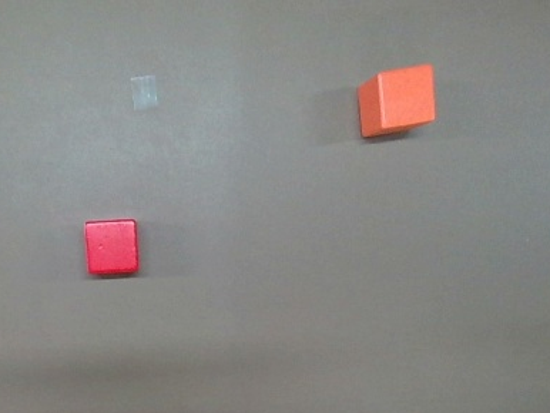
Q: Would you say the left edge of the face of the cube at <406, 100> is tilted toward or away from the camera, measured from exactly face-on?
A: Toward.
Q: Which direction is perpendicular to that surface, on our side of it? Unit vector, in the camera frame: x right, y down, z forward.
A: x=0.23, y=-0.03, z=-0.97
